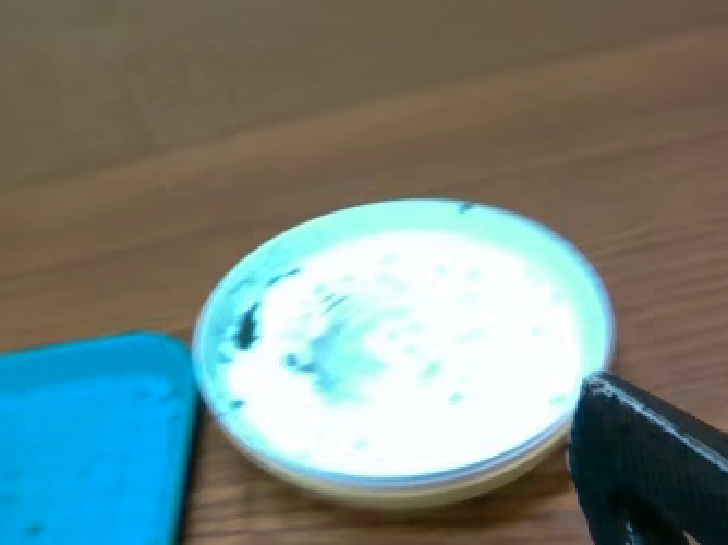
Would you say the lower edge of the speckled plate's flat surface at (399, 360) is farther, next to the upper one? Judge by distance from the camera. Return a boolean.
false
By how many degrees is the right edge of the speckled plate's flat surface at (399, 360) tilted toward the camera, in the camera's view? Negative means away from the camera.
9
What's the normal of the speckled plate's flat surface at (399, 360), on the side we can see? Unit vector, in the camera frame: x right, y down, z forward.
(-0.14, -0.77, -0.62)
